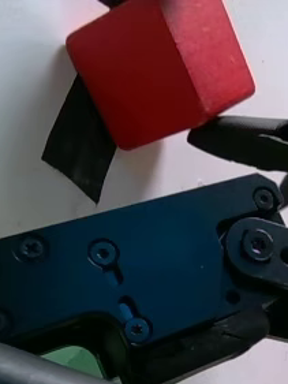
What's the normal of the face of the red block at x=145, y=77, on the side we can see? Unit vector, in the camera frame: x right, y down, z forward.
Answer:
[-0.52, 0.46, -0.72]
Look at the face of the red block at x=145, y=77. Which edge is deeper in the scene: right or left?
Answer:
left
